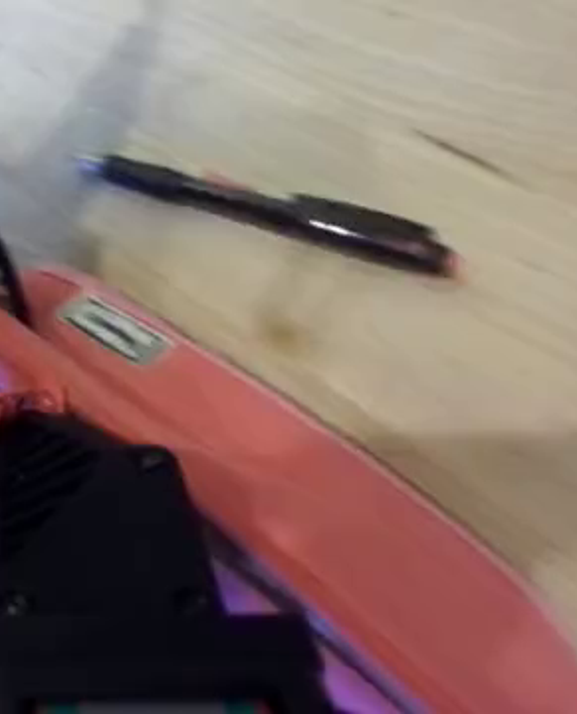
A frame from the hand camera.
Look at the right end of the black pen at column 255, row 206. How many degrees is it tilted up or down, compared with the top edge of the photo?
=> 15° down
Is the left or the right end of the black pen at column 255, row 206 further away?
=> the left end
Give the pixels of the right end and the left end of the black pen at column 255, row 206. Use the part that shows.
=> column 461, row 260 and column 77, row 160
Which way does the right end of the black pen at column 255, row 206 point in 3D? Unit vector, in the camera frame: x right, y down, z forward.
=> x=0.93, y=0.35, z=-0.09
